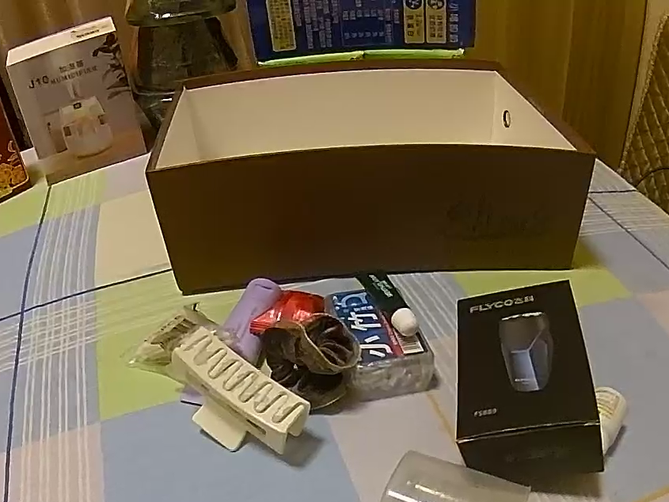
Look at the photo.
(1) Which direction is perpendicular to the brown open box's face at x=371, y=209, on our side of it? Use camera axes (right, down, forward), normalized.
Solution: [0.13, 0.54, -0.83]
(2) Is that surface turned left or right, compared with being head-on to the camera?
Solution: right
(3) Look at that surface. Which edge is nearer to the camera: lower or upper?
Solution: the upper edge
